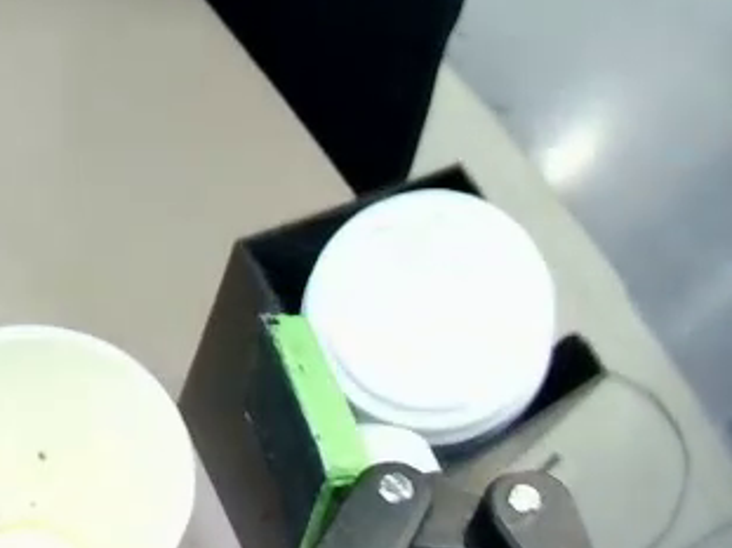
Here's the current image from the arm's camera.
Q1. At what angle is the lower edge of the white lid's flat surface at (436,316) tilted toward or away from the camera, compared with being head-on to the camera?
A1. 20° toward the camera

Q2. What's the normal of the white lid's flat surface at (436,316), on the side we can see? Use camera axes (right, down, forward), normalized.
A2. [0.04, -0.38, -0.92]

